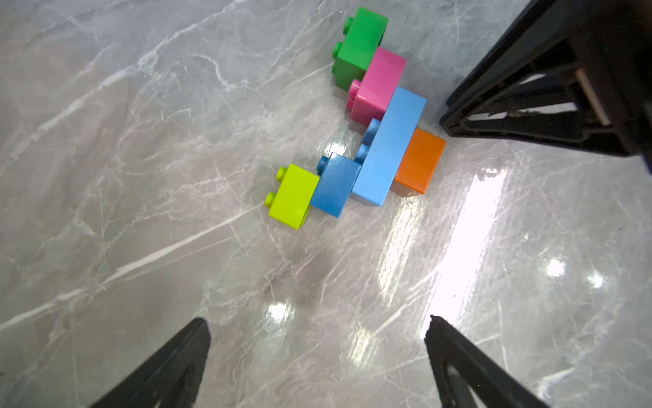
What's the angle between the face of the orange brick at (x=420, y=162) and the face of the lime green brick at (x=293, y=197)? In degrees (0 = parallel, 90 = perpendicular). 3 degrees
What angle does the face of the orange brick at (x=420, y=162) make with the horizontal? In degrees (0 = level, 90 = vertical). 3 degrees
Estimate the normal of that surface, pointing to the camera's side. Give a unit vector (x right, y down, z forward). [-0.05, -0.01, -1.00]
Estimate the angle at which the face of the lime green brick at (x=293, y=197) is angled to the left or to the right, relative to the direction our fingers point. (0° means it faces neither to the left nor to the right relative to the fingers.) Left by 2 degrees
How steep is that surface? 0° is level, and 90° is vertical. 1 degree
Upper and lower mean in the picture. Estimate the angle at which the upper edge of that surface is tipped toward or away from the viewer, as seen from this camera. Away by 3 degrees
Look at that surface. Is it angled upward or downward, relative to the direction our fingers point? Up
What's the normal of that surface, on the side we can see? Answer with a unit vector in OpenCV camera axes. [0.01, -0.02, -1.00]
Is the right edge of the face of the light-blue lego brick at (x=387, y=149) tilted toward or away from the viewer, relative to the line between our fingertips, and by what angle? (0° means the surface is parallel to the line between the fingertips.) Toward by 3 degrees
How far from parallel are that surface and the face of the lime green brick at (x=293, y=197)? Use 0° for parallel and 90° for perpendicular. 2 degrees
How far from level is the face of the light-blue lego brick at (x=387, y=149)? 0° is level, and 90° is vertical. 1 degree
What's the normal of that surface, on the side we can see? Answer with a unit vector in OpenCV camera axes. [-0.02, -0.03, -1.00]
